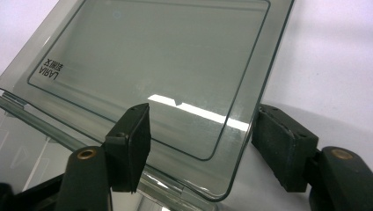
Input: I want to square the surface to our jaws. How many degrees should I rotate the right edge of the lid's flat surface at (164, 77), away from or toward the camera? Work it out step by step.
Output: Normal (right, down, forward): (-0.31, -0.29, -0.90)
Line between the fingertips: (1.00, 0.01, 0.01)
Result: Turn it away from the camera by 18°.
